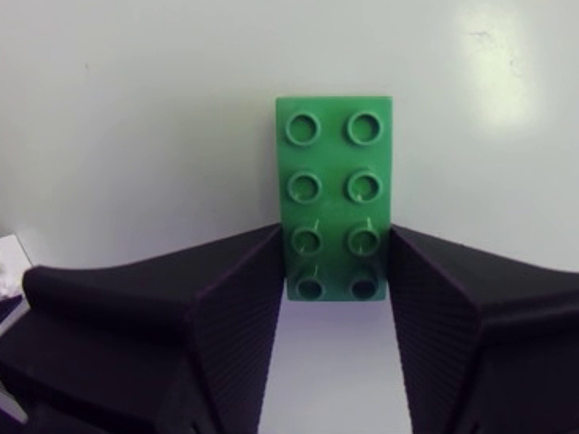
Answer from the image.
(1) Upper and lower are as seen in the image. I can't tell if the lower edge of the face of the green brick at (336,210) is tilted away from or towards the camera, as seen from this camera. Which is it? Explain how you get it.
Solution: Normal (right, down, forward): [-0.16, 0.29, -0.94]
Result: away
